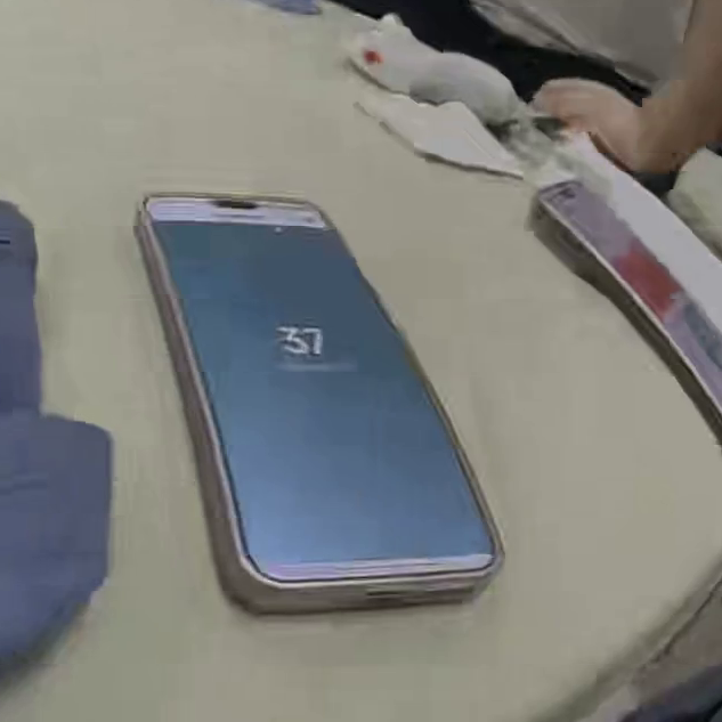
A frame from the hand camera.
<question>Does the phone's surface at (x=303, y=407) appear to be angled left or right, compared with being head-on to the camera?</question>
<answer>right</answer>
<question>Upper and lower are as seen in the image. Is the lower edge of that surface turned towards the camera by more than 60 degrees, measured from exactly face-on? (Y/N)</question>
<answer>N</answer>
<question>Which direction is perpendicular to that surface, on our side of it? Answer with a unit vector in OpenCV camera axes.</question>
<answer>x=0.36, y=-0.73, z=-0.58</answer>
